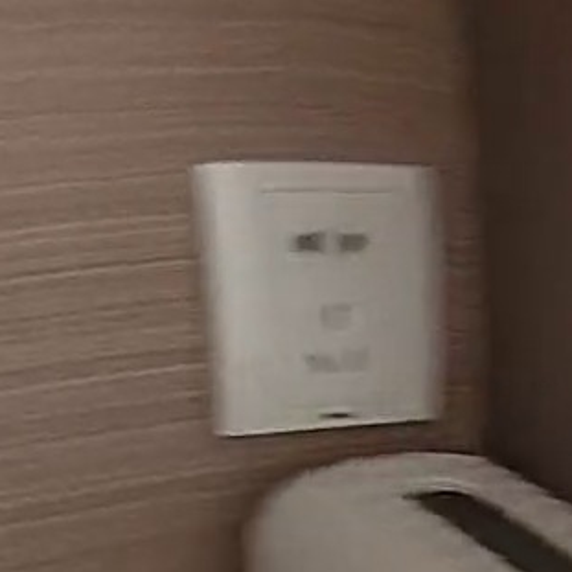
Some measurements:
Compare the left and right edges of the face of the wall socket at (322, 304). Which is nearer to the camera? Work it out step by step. Normal (right, down, forward): x=0.52, y=0.11, z=-0.85
Result: left
